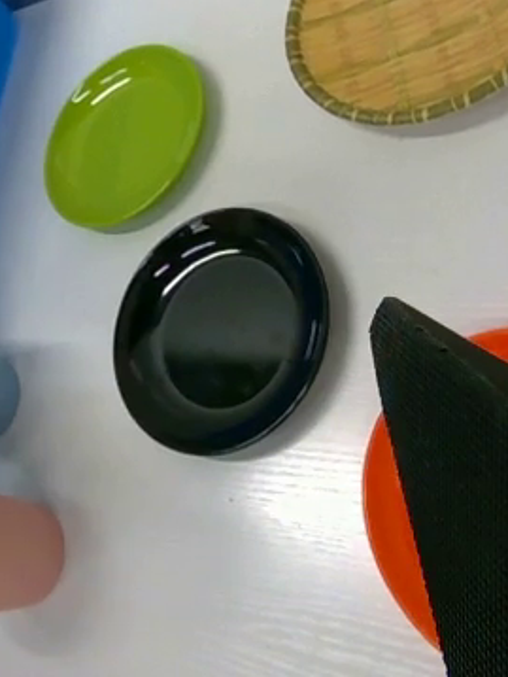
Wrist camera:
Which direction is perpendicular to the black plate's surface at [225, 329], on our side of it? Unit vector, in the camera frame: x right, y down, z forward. (-0.50, -0.25, -0.83)
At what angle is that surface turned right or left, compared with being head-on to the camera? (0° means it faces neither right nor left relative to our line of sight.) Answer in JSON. {"direction": "left", "degrees": 33}
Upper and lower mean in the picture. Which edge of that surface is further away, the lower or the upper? The upper edge.
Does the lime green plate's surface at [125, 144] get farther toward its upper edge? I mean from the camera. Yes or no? Yes.
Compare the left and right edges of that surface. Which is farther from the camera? The left edge.
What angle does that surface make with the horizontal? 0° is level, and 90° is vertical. 1°.
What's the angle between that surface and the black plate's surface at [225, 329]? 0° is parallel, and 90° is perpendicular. 2°.
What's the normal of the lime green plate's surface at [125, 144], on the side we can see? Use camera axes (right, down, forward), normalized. (-0.48, -0.23, -0.85)
